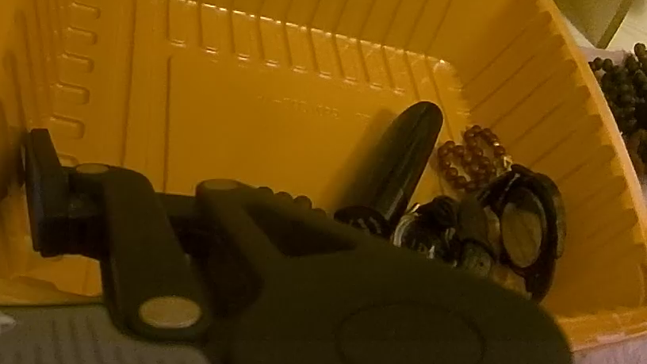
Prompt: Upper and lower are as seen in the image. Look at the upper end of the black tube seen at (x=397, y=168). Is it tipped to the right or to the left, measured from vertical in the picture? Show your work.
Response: Ends: upper (x=427, y=100); lower (x=363, y=234)
Result: To the right

